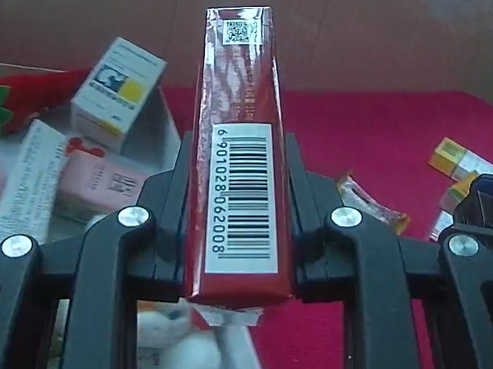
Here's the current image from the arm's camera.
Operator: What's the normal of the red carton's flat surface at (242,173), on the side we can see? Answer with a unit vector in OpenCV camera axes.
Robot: x=0.00, y=-0.45, z=-0.89
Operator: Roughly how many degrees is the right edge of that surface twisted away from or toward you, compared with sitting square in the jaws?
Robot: 2 deg toward me
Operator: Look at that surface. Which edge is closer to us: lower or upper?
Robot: the lower edge
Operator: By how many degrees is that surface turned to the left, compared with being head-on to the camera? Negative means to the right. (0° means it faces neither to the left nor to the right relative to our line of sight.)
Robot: 1
